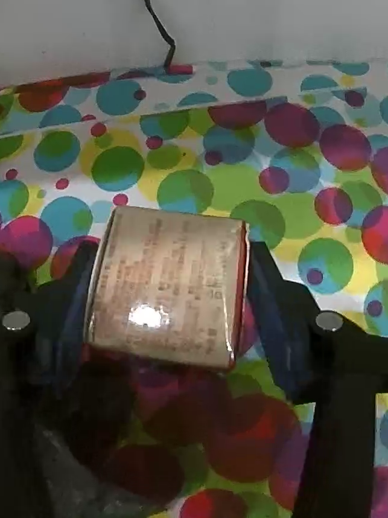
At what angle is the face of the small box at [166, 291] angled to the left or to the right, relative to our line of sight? 4° to the left
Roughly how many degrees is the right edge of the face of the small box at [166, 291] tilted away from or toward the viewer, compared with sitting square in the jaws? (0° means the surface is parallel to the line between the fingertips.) 3° toward the viewer
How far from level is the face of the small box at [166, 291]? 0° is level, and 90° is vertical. 2°
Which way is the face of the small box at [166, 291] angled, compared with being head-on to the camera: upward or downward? upward
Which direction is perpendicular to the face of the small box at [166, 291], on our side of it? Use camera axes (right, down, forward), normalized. (0.00, -0.33, -0.94)
